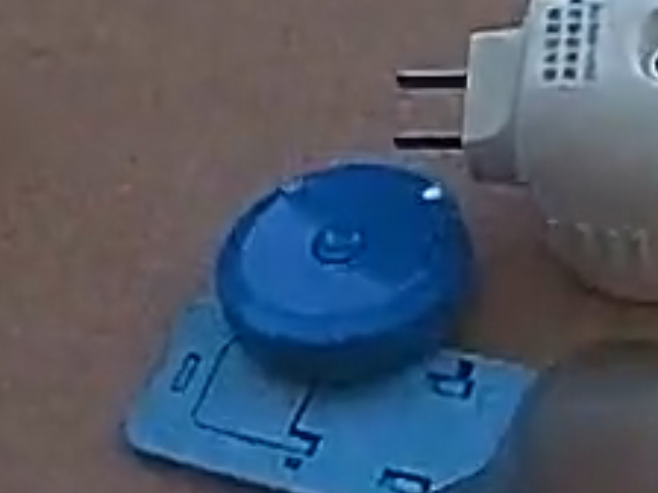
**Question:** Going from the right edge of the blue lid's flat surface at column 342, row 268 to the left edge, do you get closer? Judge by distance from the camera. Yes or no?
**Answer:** no

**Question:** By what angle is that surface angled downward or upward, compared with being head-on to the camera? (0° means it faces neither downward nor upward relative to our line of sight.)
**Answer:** upward by 40 deg

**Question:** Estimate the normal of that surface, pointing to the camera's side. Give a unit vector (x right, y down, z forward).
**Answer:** x=-0.21, y=-0.64, z=-0.74

